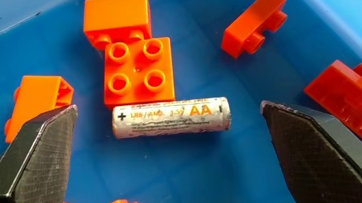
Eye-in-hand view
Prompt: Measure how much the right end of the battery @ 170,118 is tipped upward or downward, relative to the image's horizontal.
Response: up by 5°

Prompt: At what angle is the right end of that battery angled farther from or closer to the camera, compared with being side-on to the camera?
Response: 0°

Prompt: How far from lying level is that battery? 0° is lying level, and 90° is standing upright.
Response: 2°

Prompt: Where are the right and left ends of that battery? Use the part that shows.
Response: 230,113 and 112,123

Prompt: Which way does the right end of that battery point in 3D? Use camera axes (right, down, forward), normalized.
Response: x=0.99, y=-0.09, z=0.04

